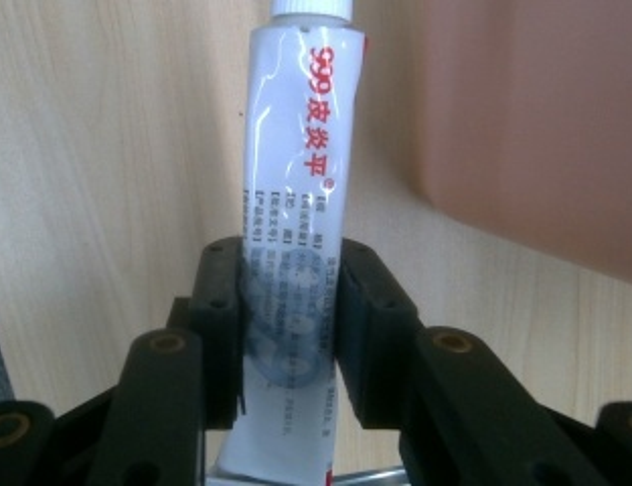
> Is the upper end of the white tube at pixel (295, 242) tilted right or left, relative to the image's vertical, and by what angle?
2° right
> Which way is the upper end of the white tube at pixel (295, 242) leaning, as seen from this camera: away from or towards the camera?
towards
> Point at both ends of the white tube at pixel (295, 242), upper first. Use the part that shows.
(303, 0) and (286, 484)
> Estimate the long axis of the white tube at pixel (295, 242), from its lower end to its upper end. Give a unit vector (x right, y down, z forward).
x=0.05, y=-0.94, z=-0.33
